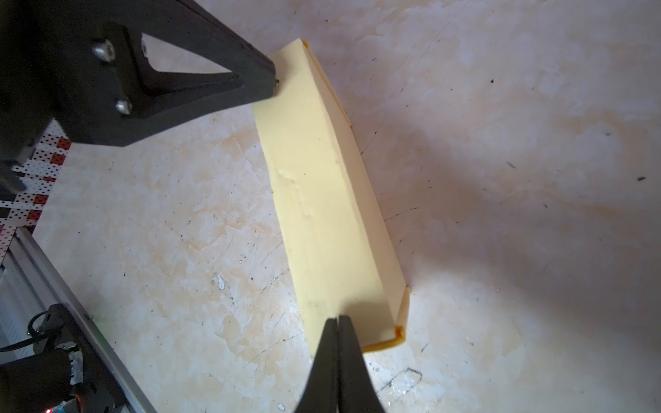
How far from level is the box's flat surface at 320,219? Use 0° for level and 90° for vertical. 1°.
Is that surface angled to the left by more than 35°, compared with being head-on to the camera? No.
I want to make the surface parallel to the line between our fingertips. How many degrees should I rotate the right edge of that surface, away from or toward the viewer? Turn it away from the viewer by 19°.
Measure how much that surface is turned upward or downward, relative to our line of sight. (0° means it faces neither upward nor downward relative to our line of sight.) Up by 5°.
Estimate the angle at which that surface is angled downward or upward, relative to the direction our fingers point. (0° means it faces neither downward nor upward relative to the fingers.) Up by 36°.
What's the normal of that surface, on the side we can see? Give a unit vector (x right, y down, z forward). x=-0.34, y=-0.13, z=-0.93
